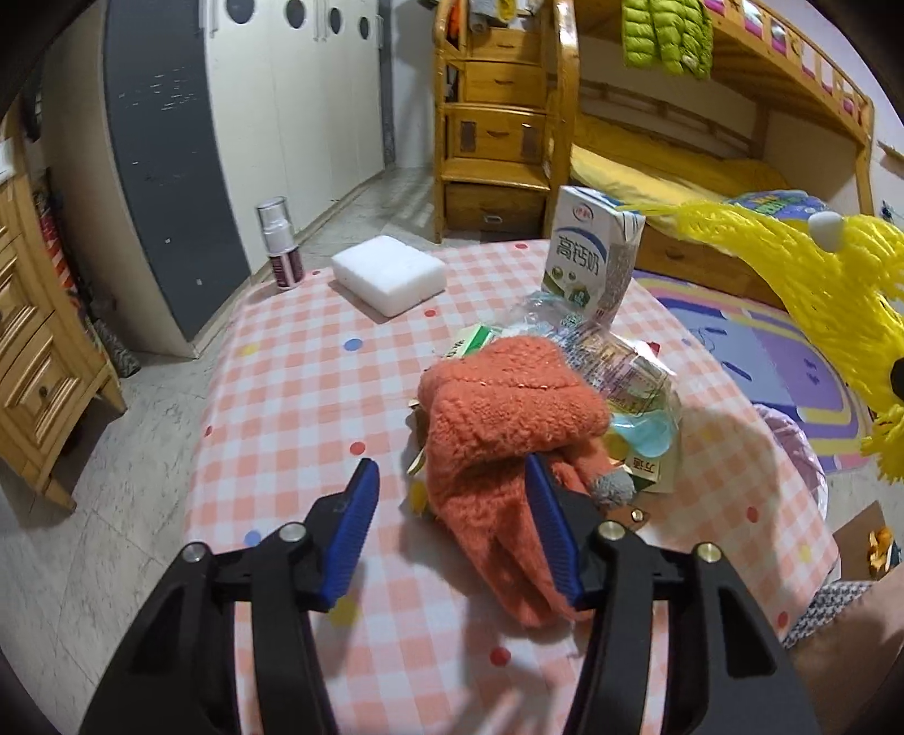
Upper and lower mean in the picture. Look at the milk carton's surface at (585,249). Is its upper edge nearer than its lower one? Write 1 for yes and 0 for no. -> 1
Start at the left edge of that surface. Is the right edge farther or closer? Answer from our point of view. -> Closer
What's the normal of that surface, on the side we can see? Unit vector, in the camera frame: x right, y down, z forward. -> [-0.86, 0.38, -0.33]
